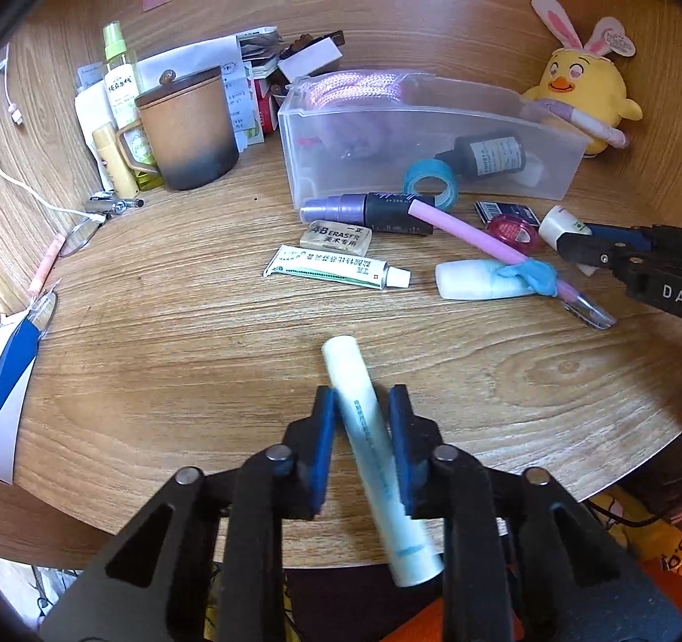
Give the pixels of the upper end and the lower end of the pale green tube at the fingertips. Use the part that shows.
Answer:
(338,335) and (418,584)
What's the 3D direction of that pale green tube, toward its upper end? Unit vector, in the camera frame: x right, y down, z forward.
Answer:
x=-0.24, y=-0.79, z=0.57
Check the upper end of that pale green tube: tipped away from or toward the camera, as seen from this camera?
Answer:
Away from the camera
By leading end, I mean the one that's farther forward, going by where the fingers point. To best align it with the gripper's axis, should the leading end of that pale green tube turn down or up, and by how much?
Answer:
Turn it down by 39 degrees
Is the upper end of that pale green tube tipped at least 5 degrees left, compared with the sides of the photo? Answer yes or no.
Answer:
Yes
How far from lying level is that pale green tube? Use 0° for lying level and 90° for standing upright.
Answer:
0 degrees
